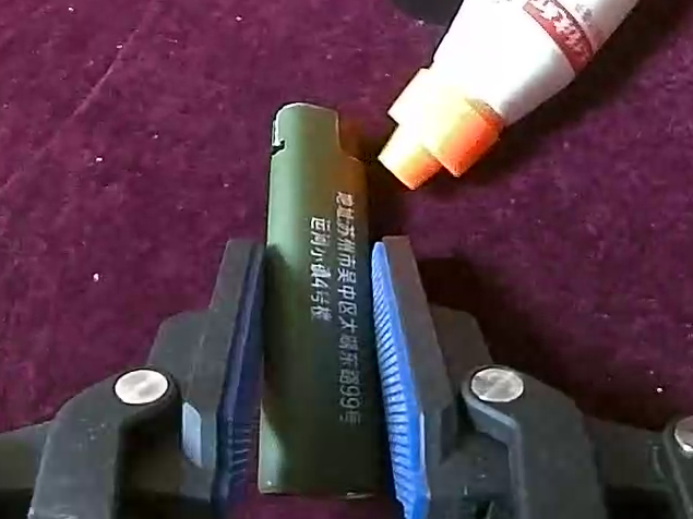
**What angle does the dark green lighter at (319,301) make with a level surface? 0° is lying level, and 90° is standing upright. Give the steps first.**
Ends: upper (317,102); lower (321,498)
Axis, lower to upper (right, down, forward): (-0.03, -0.86, 0.51)
Up: (-0.41, -0.36, -0.84)
Result: 6°.

